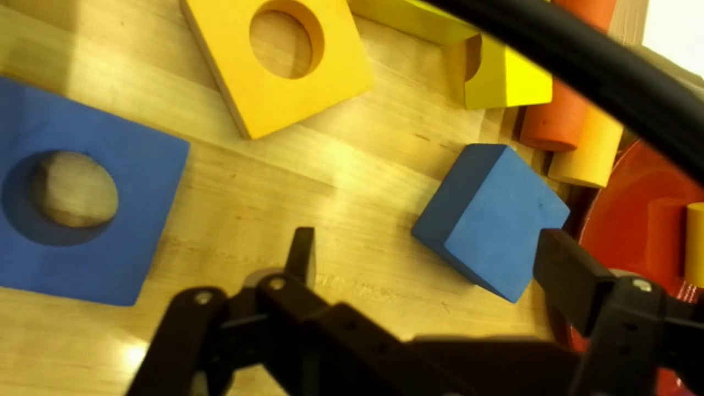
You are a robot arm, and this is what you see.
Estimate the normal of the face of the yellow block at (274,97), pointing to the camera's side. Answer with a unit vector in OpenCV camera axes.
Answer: x=0.42, y=0.10, z=-0.90
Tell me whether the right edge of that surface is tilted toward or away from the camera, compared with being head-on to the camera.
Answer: Away from the camera.
